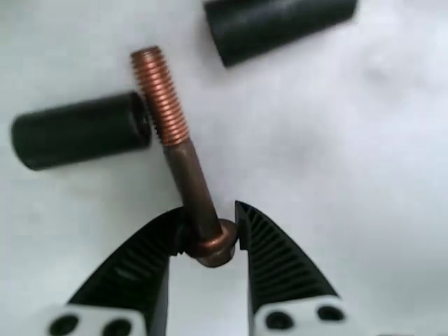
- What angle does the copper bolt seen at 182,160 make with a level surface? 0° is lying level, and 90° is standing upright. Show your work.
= Ends: upper 142,49; lower 220,265
Axis, lower to upper (right, down, forward): (-0.27, -0.88, -0.38)
Up: (0.06, 0.55, -0.83)
Result: 11 degrees
